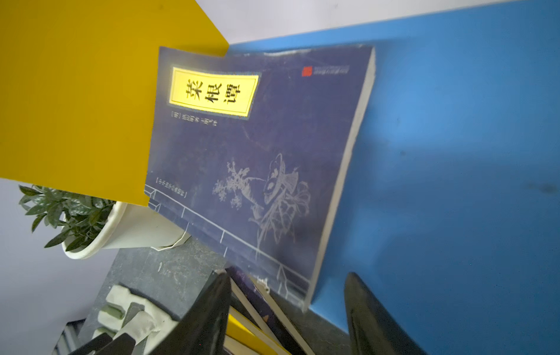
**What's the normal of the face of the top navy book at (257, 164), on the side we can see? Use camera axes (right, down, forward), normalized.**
(-0.48, -0.13, -0.87)

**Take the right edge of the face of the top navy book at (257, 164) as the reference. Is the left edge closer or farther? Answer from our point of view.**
Farther.

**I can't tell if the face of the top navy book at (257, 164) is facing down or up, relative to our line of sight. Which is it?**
Up.

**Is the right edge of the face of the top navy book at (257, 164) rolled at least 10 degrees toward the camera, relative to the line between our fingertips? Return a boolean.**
True

